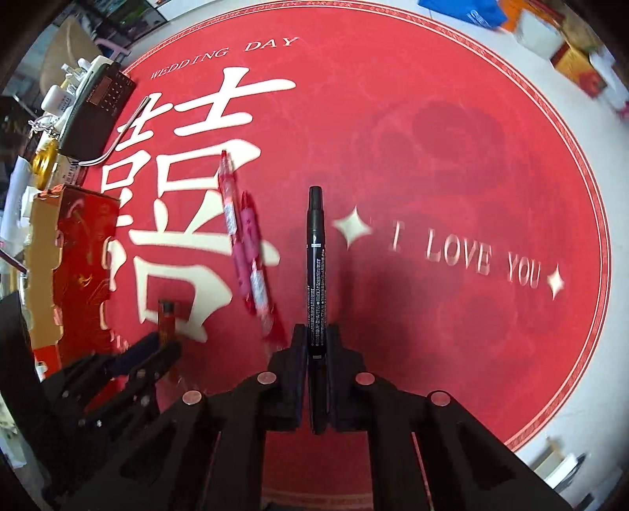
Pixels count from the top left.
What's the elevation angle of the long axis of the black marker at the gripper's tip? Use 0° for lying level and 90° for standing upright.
4 deg
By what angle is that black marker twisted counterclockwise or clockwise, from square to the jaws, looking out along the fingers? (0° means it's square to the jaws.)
CCW by 1 deg
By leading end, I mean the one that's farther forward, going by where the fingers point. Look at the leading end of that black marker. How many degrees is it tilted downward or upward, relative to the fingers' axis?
Up by 71 deg
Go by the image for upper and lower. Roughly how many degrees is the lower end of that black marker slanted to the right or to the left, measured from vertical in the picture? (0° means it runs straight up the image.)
Right by 1 deg
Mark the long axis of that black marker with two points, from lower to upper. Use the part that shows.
(319, 434) and (314, 186)
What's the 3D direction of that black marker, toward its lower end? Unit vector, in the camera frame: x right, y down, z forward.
[0.02, 0.99, -0.13]
